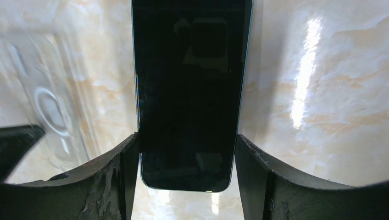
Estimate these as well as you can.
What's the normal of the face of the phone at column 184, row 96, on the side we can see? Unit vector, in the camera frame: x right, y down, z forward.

x=-0.03, y=0.32, z=-0.95

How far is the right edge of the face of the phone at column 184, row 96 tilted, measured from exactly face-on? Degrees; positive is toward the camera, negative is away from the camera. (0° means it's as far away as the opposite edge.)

5

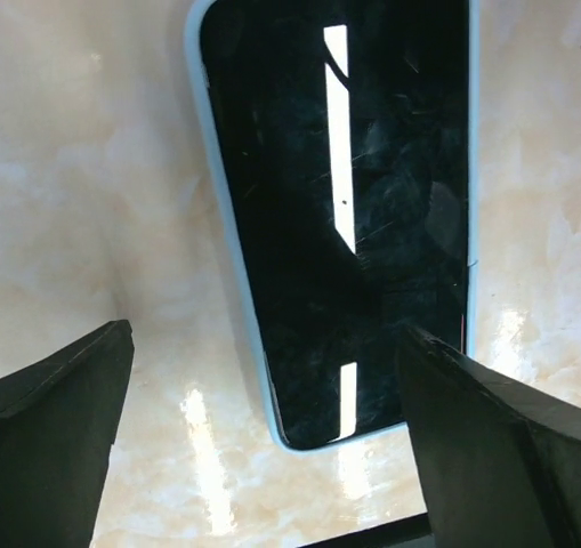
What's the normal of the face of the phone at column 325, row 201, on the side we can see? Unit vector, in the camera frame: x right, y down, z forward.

x=0.27, y=0.41, z=-0.87

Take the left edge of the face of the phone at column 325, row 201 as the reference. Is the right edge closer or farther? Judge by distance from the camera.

farther

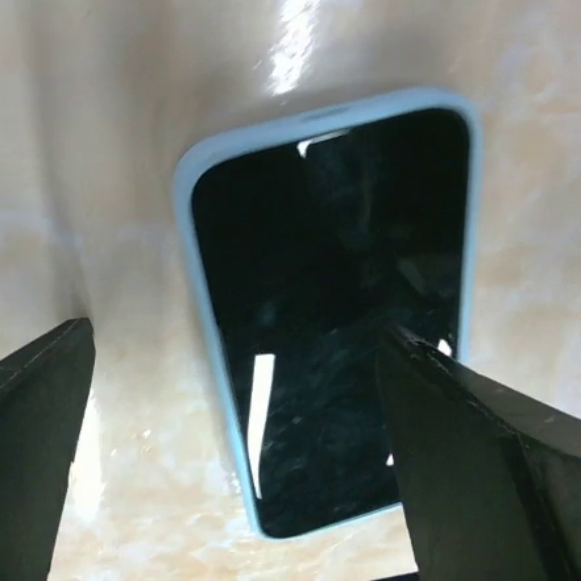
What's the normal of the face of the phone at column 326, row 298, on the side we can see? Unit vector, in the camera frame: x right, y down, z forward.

x=0.31, y=0.54, z=-0.78

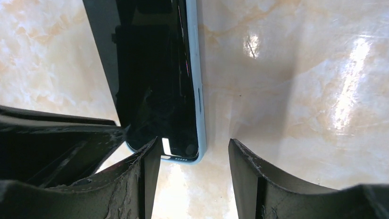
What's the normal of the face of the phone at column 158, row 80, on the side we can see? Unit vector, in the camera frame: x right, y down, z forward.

x=-0.33, y=0.36, z=-0.88

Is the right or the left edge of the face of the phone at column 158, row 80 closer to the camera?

right

